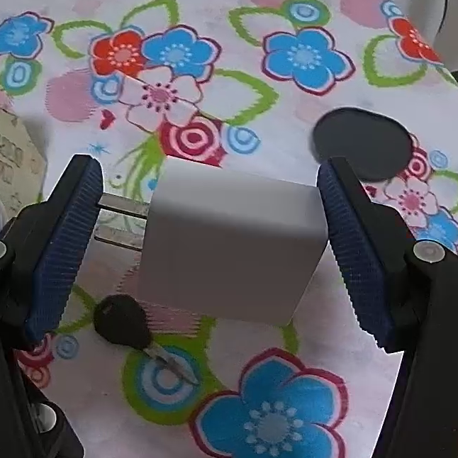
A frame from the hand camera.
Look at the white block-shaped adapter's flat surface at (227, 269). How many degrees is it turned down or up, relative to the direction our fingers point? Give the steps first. Normal (right, down, forward): (-0.06, 0.65, -0.76)
Fingers: (-0.04, -0.61, 0.79)
Result: 3 degrees down.
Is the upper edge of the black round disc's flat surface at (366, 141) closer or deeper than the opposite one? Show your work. Normal (right, down, forward): (-0.09, -0.37, -0.93)
Result: Deeper.
